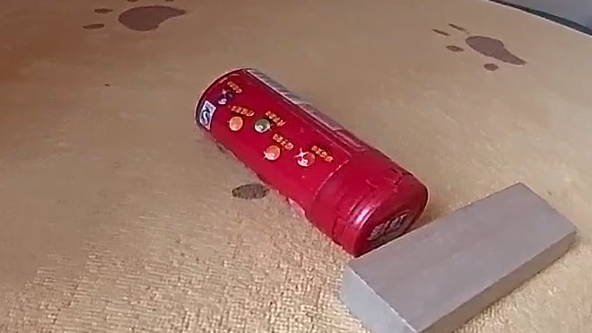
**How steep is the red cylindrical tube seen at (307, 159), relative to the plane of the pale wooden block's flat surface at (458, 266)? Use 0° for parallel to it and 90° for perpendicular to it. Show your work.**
Ends: left (210, 84); right (404, 236)
Axis, right to left (right, down, forward): x=-0.63, y=-0.52, z=0.58
Other normal: x=0.14, y=-0.78, z=-0.61
Result: 2 degrees

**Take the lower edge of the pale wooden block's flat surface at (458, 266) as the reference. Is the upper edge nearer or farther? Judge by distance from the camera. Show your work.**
Normal (right, down, forward): x=0.14, y=-0.78, z=-0.61
Result: farther

